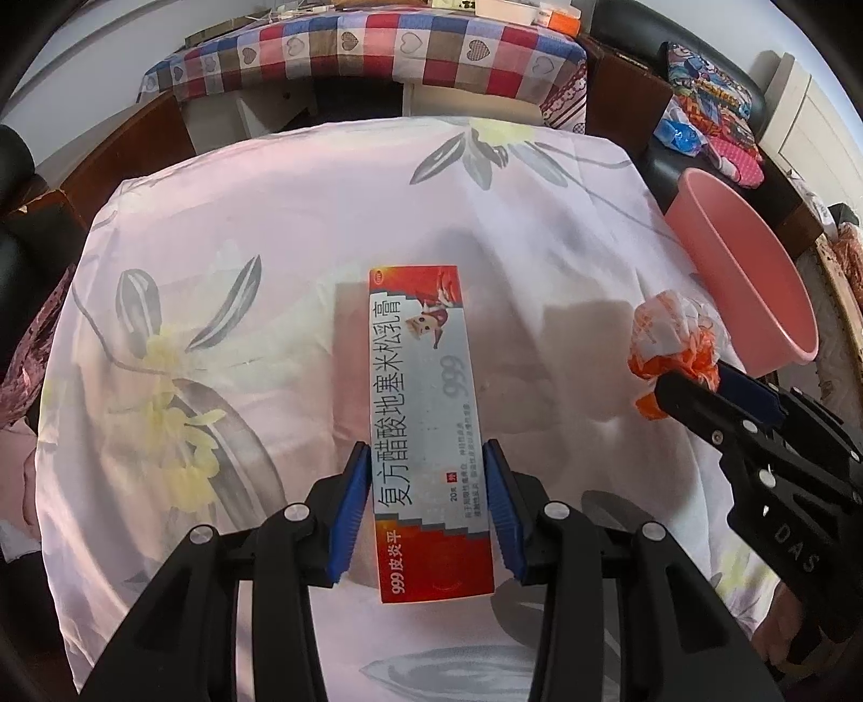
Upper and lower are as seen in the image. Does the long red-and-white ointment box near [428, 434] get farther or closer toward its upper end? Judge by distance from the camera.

Farther

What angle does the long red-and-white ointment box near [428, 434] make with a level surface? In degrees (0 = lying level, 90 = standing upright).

3 degrees

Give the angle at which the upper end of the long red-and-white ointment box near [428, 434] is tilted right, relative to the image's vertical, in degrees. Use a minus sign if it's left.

-3

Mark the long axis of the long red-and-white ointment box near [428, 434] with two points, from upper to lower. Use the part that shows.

[419, 265] and [438, 601]

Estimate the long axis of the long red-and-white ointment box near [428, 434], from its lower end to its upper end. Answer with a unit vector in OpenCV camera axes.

(-0.06, -0.89, 0.46)

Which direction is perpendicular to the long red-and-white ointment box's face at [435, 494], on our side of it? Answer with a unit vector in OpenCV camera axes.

(0.06, -0.48, -0.87)

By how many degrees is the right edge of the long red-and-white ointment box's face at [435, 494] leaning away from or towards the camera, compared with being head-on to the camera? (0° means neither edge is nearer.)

4 degrees away

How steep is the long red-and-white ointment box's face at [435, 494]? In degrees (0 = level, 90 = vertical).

5 degrees

